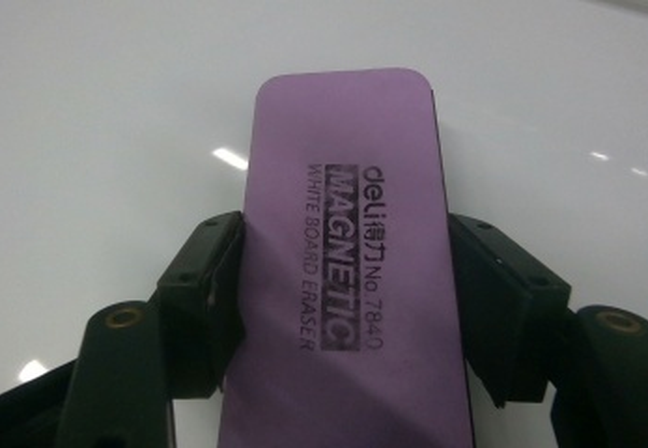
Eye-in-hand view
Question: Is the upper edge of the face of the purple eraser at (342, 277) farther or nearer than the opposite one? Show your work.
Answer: Normal (right, down, forward): x=-0.06, y=-0.35, z=-0.94
Result: Farther.

